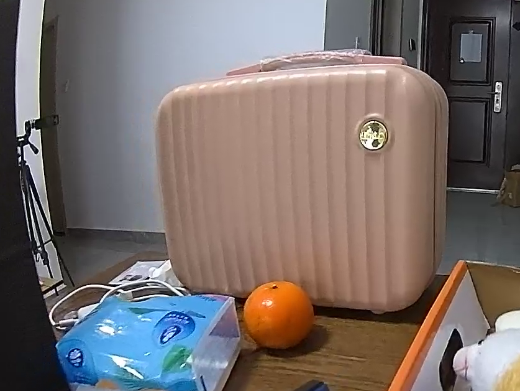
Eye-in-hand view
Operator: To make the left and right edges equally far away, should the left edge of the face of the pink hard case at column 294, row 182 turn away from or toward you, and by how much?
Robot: turn it toward me by 26°
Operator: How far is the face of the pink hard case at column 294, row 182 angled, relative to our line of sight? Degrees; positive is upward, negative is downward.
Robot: -11
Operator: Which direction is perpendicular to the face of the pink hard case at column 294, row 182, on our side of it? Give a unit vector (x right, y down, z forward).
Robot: [-0.49, 0.20, -0.85]
